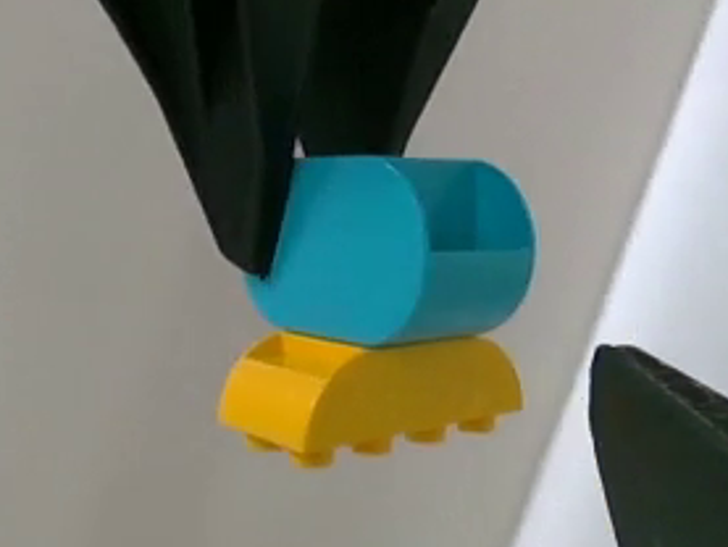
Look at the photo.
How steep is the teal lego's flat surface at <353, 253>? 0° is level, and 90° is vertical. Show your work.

Normal (right, down, forward): (-0.76, 0.02, -0.65)
Up: (-0.88, -0.33, -0.33)
Result: 29 degrees

